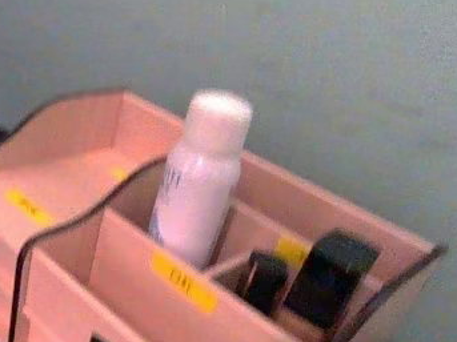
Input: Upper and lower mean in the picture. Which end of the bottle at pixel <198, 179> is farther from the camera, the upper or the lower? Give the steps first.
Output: Ends: lower <171, 260>; upper <227, 93>
Axis, upper to lower (right, down, forward): (-0.31, 0.90, 0.31)
Result: The lower end
